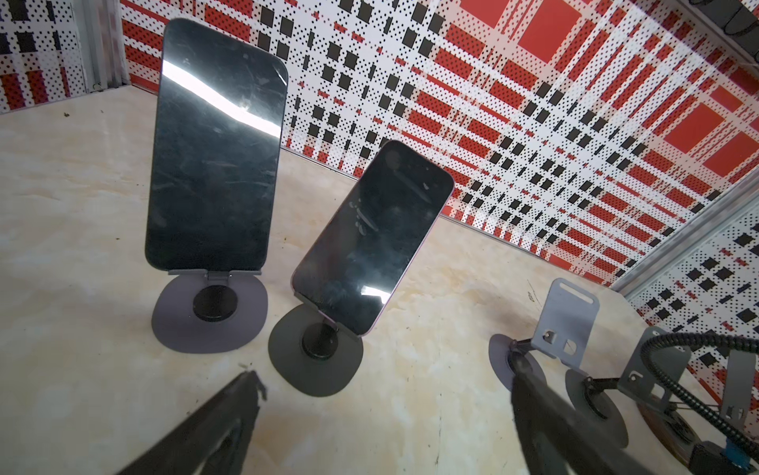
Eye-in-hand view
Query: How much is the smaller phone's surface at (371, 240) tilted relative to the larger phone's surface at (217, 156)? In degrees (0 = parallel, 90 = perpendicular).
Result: 34°
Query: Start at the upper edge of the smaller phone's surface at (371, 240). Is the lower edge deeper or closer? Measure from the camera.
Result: closer
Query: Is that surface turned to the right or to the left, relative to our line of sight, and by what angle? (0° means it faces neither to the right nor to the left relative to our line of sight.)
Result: right by 1°
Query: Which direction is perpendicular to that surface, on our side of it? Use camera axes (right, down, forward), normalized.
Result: (0.05, -0.22, -0.97)
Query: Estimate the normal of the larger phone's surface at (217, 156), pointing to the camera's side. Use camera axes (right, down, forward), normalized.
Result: (0.47, 0.17, -0.86)
